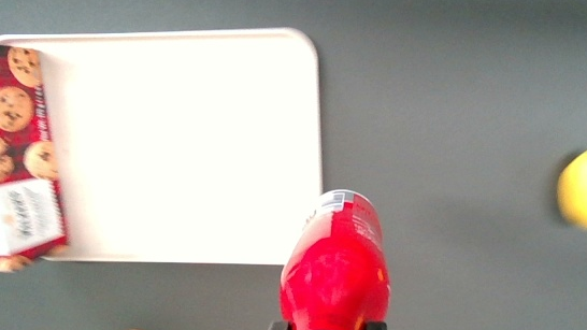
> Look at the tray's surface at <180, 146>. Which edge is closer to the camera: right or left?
The right edge
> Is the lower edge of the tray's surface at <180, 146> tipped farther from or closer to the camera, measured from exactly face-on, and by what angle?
7 deg farther from the camera
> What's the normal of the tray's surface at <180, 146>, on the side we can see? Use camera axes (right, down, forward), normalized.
(-0.18, 0.15, -0.97)
